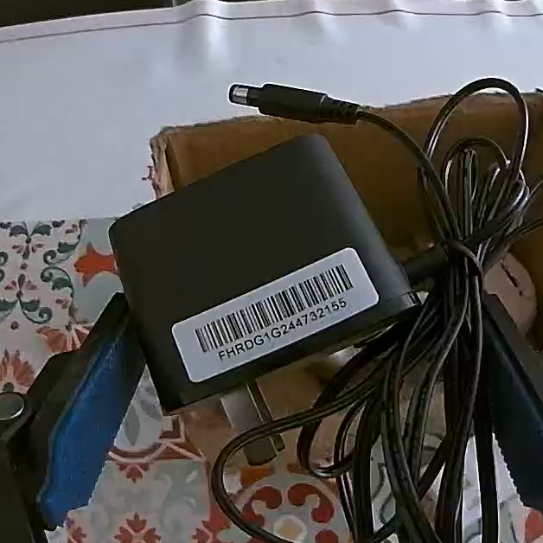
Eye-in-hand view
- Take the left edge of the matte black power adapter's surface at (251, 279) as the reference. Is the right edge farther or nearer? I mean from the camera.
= Nearer
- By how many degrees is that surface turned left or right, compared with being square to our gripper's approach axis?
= 10 degrees left
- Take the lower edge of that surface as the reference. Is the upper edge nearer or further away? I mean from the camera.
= Further away
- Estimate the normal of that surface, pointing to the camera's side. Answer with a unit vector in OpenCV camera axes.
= x=-0.17, y=-0.22, z=-0.96
